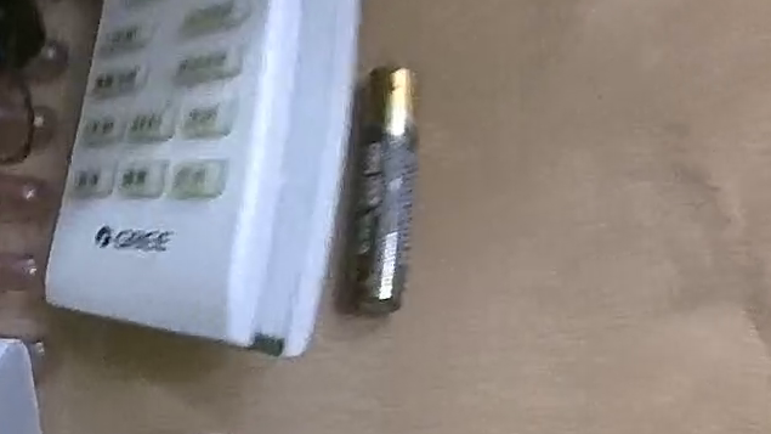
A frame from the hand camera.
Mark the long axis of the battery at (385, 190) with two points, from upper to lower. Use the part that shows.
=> (389, 67) and (373, 314)
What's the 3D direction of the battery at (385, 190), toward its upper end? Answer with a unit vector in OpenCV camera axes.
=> (0.09, -0.98, 0.16)
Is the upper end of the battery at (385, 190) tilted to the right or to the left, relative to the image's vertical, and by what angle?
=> 4 degrees to the right.
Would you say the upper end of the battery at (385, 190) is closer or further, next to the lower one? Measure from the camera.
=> Further.
